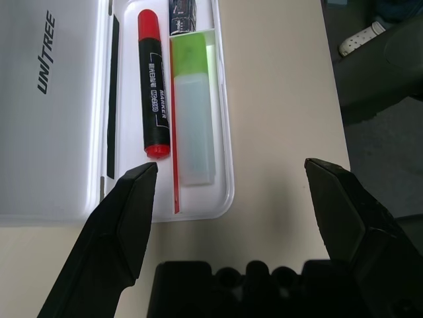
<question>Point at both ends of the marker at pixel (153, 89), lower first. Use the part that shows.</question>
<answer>(159, 158) and (146, 9)</answer>
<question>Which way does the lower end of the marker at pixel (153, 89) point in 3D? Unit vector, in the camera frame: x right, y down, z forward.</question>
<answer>[0.14, 0.95, -0.27]</answer>
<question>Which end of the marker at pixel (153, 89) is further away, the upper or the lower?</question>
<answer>Upper.</answer>
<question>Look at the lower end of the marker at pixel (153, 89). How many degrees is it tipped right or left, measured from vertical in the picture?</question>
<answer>5° right.</answer>
